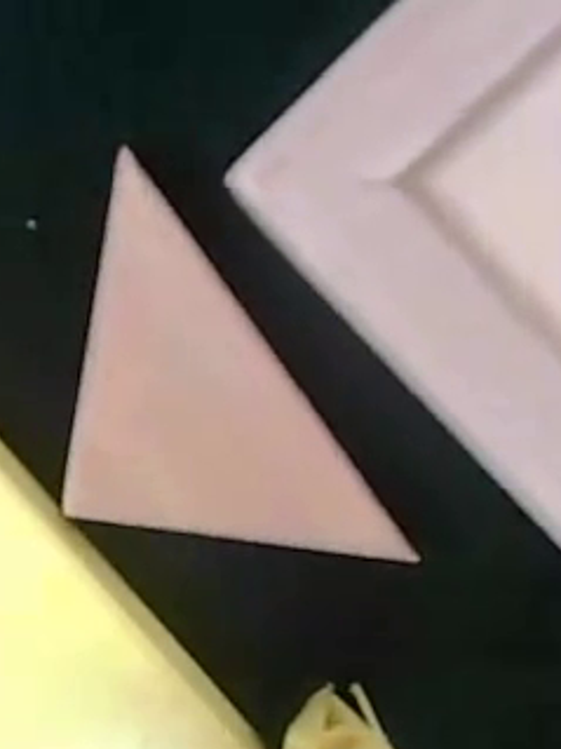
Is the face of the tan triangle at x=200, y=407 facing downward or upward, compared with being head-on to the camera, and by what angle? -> Downward by 10 degrees.
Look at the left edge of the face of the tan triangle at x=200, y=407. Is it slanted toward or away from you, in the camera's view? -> Toward me.
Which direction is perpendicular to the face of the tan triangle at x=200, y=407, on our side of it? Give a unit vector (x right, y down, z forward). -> x=0.21, y=0.14, z=-0.97
